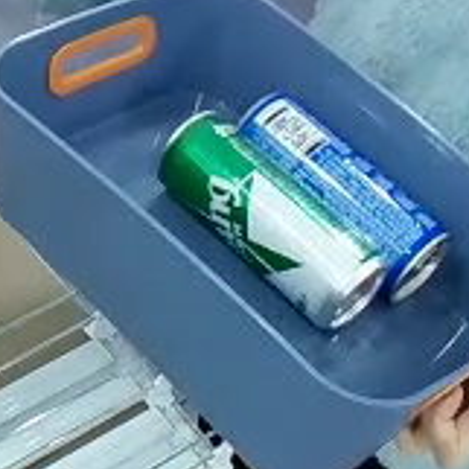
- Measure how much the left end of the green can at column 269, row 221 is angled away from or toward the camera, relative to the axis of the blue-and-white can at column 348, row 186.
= 1 deg away from the camera
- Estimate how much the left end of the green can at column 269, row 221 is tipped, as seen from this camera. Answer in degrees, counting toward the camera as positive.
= -17
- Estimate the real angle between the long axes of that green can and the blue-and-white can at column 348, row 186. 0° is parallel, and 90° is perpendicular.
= 1 deg
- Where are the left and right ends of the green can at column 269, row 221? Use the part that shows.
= column 170, row 138 and column 365, row 306
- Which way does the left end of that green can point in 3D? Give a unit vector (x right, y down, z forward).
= [-0.72, -0.63, 0.30]
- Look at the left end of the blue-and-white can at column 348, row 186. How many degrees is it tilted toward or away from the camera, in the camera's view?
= 14 deg away from the camera
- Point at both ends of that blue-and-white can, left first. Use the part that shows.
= column 254, row 107 and column 439, row 268
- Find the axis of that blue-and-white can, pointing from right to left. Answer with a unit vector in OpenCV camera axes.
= [-0.71, -0.64, 0.29]
